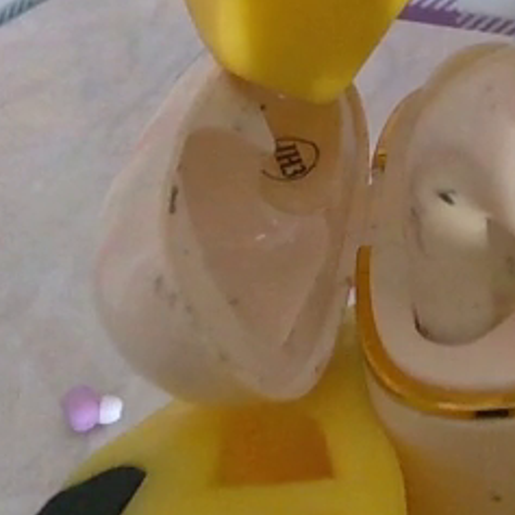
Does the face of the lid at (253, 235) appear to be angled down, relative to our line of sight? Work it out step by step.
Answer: Normal (right, down, forward): x=0.69, y=-0.33, z=-0.65
Result: no
